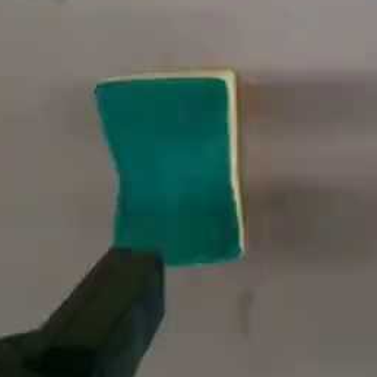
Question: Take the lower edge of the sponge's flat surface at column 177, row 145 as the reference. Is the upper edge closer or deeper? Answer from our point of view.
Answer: closer

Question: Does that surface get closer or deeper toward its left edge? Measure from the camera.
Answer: deeper

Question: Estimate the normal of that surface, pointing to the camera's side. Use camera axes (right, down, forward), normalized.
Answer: [-0.21, 0.34, -0.91]

